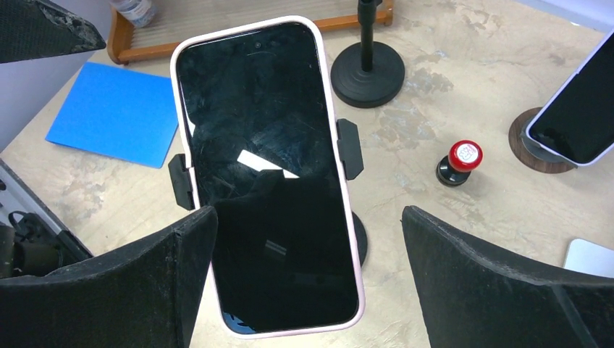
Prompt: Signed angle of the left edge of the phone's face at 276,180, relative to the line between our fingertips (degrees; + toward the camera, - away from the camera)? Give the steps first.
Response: Normal (right, down, forward): x=-0.08, y=0.07, z=-0.99
Line between the fingertips: x=1.00, y=0.00, z=-0.02
Result: -4

